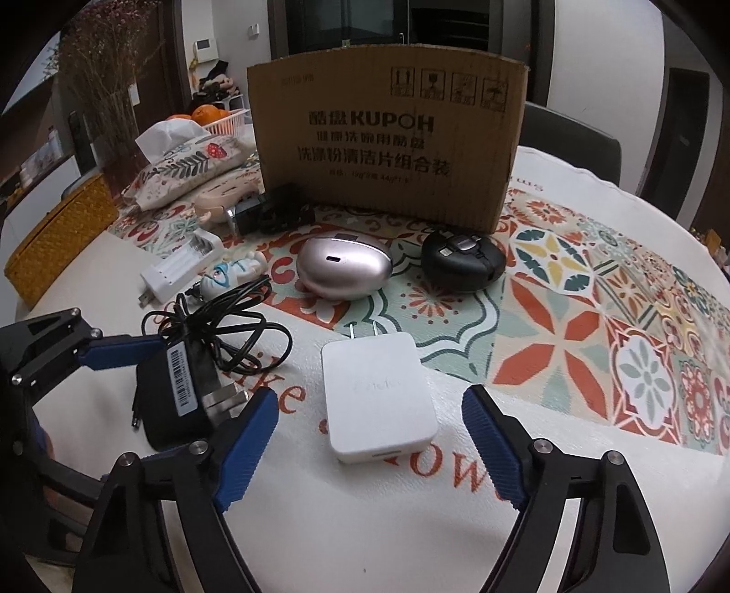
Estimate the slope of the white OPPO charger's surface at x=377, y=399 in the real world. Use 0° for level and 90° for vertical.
1 degree
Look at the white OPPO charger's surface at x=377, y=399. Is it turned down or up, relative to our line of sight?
up
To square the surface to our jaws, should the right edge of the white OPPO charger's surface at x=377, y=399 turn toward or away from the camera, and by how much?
turn it away from the camera by 1 degree
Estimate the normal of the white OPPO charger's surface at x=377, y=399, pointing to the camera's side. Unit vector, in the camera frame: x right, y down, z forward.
[-0.03, -0.68, -0.73]
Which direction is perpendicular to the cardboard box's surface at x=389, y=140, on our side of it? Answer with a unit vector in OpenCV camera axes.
[-0.34, 0.72, -0.61]
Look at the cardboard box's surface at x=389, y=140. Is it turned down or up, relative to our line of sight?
down
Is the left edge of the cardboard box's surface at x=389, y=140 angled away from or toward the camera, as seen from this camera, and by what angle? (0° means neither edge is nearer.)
away by 17 degrees
